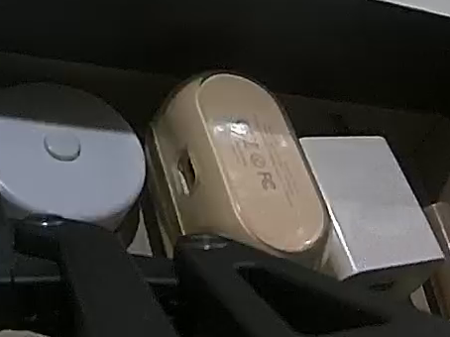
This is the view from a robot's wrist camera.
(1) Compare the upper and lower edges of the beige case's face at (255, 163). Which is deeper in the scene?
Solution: upper
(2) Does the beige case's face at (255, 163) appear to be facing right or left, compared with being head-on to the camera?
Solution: right
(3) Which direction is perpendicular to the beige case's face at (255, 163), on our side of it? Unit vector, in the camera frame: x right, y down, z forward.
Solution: x=0.41, y=-0.60, z=-0.68
